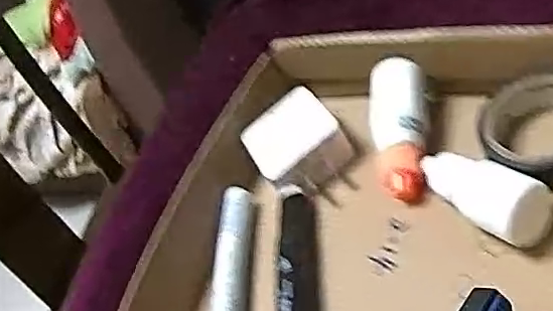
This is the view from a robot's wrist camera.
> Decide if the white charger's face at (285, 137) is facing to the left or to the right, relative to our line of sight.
left
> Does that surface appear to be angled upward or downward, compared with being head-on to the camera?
up
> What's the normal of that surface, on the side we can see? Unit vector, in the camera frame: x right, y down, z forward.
x=-0.49, y=-0.62, z=-0.61
